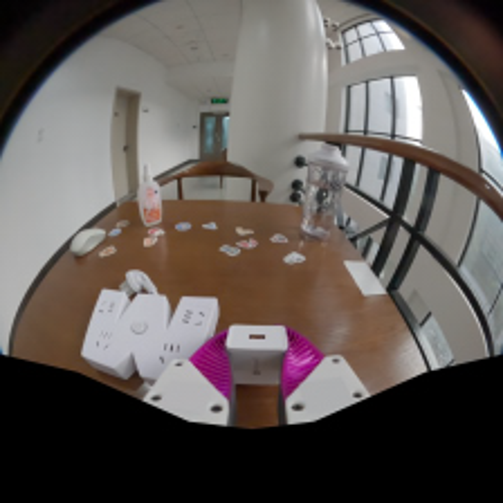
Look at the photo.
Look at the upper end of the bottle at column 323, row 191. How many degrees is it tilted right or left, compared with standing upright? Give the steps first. Ends: upper column 330, row 144; lower column 313, row 238
Axis, lower to upper (right, down, forward): x=0.06, y=-0.84, z=-0.53
Up: x=0.07, y=-0.84, z=-0.53
Result: Left by 1 deg.
